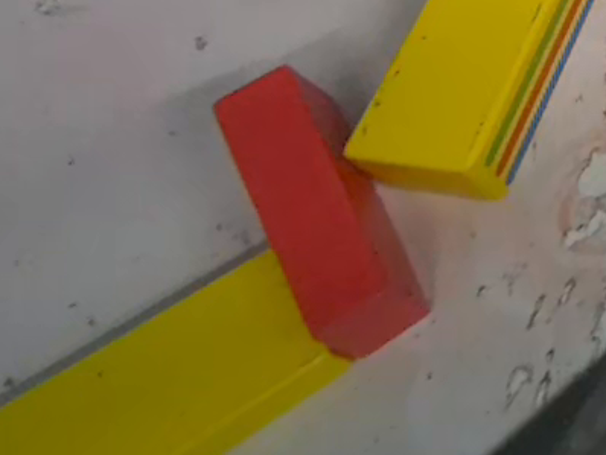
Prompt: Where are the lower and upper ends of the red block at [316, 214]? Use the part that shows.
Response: [380, 347] and [253, 80]

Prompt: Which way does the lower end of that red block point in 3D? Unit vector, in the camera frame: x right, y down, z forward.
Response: [0.42, 0.83, -0.36]

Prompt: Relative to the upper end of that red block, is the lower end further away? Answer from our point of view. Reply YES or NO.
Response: NO

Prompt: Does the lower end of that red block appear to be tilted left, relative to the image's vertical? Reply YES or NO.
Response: NO

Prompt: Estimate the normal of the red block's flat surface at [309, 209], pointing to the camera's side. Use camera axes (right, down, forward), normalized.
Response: [-0.37, -0.23, -0.90]

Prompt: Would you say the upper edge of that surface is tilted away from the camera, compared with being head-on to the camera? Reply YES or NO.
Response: YES

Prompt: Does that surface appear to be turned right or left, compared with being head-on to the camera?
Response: Left

